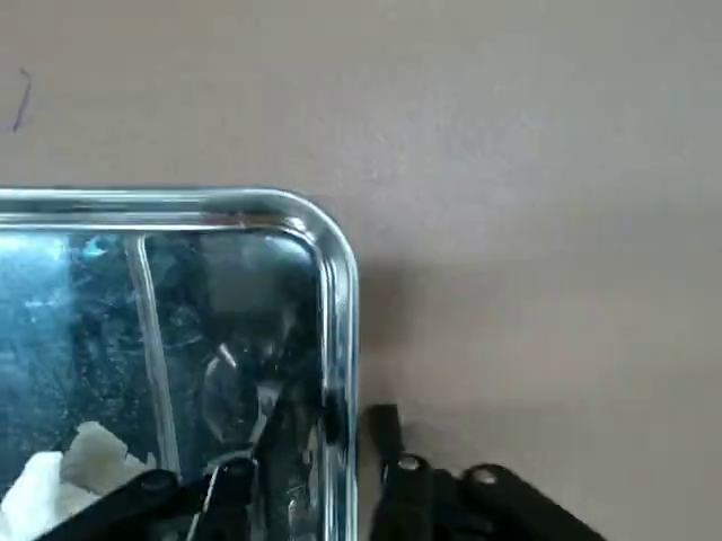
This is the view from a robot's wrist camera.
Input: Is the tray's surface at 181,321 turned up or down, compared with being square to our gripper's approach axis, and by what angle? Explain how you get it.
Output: Normal (right, down, forward): (-0.01, 0.09, -1.00)
Fingers: (0.01, -0.11, 0.99)
Result: 1 degree up.
